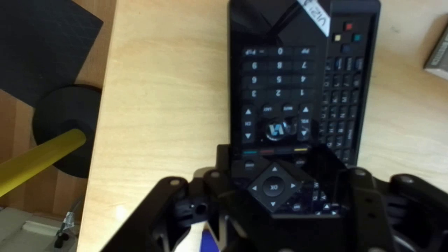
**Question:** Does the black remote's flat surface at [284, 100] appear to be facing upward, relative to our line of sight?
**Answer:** Nope

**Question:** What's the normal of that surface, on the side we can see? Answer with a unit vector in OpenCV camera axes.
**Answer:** (0.06, 0.23, -0.97)

